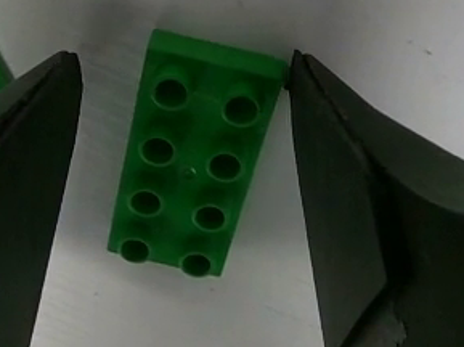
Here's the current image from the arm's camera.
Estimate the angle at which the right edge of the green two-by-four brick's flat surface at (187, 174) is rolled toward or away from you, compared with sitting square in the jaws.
Toward me by 5 degrees.
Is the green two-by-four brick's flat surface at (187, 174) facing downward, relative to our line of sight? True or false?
True.
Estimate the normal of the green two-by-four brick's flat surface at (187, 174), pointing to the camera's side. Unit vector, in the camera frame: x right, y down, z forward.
x=-0.06, y=0.61, z=-0.79
